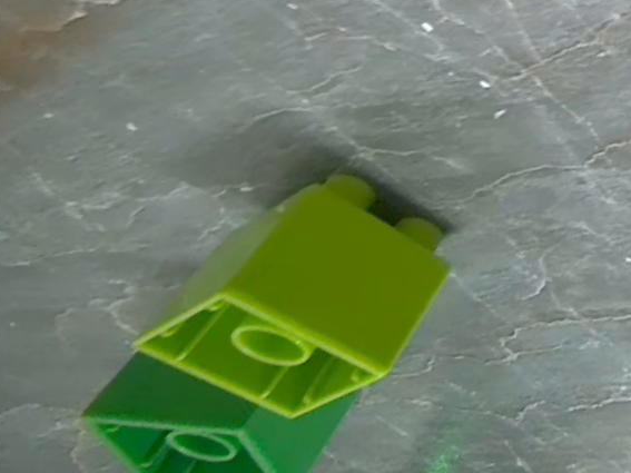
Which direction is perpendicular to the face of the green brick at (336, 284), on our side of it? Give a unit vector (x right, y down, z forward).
[0.36, -0.24, -0.90]
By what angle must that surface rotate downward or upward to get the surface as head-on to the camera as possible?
Turn it 13° down
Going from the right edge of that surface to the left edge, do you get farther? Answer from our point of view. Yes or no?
No
